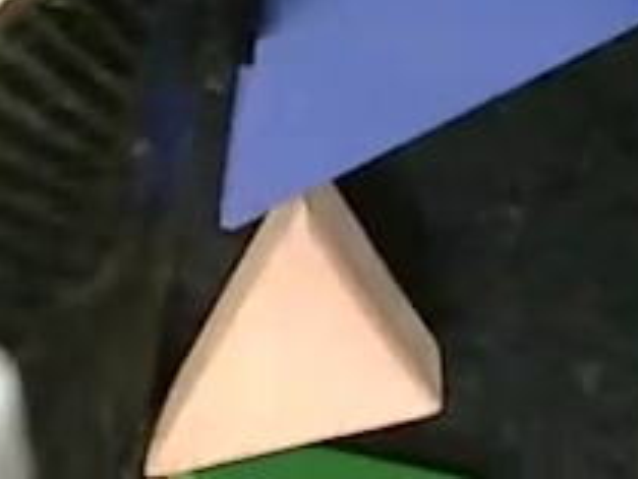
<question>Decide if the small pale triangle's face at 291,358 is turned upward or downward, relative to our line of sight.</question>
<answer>Downward.</answer>
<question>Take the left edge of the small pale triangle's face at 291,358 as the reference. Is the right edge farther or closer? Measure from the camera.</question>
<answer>Closer.</answer>
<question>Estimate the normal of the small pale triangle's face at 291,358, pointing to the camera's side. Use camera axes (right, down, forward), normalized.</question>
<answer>(-0.10, 0.73, -0.68)</answer>
